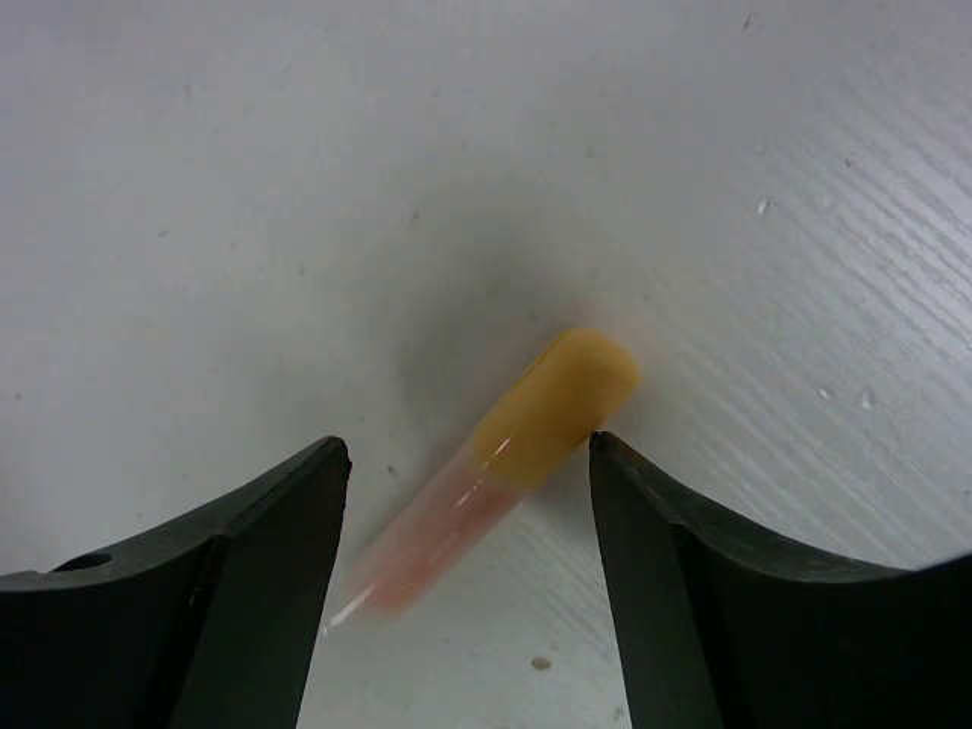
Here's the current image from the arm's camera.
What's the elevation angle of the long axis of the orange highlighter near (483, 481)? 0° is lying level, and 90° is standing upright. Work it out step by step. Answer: Ends: upper (619, 344); lower (336, 630)
Axis, lower to upper (right, down, forward): [0.63, -0.70, -0.32]
Up: [-0.35, 0.12, -0.93]
Result: 0°
